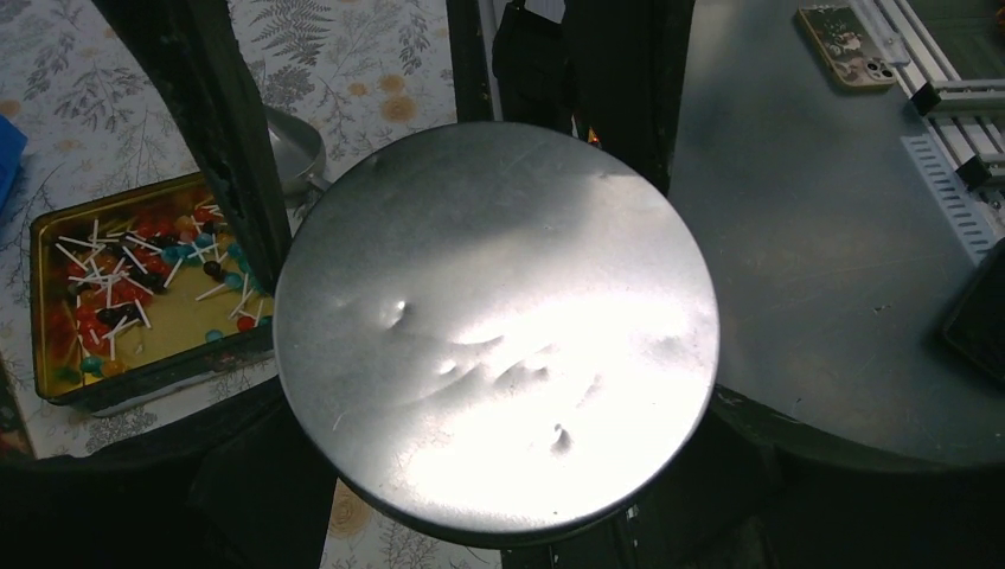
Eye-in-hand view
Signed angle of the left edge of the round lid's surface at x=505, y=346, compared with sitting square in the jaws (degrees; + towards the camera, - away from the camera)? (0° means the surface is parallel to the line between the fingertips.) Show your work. Normal (right, down, forward): [0.02, -0.41, -0.91]
Line between the fingertips: [1.00, 0.00, 0.00]
Result: 1
